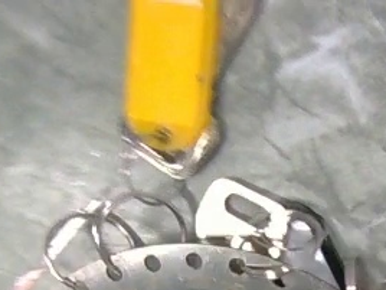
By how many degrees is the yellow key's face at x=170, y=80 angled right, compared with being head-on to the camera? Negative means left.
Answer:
-21
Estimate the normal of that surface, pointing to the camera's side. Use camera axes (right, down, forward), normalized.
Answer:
[-0.34, -0.03, -0.94]
